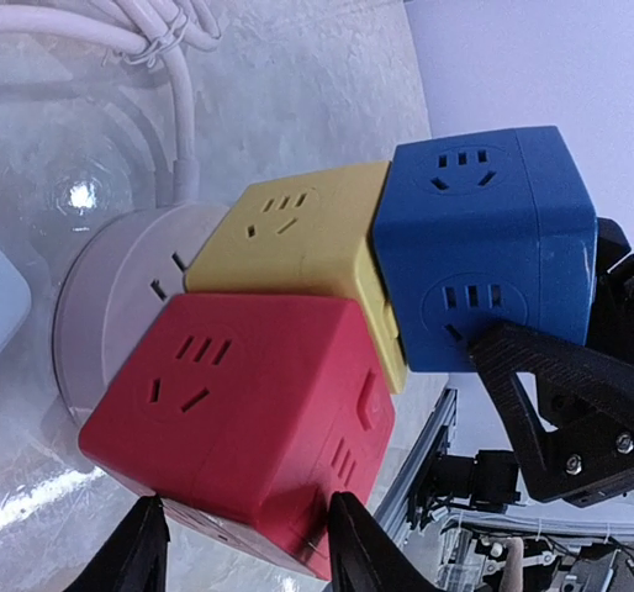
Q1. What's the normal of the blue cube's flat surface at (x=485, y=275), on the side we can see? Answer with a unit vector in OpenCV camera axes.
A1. (-0.28, 0.62, -0.74)

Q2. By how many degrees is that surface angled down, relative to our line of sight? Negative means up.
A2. 35

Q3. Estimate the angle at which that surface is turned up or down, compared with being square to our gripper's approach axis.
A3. 16° down

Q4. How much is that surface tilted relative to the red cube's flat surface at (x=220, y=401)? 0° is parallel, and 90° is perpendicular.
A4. 82°

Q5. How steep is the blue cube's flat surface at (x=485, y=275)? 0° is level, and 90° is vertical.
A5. 85°

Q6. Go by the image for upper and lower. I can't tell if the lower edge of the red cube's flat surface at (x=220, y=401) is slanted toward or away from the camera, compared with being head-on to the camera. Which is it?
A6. toward

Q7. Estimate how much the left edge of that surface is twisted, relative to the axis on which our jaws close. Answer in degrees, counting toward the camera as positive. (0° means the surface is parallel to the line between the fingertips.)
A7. -22

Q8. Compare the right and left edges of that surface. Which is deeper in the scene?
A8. left

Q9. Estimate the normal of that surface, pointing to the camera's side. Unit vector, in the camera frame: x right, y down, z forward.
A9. (-0.29, -0.69, -0.66)

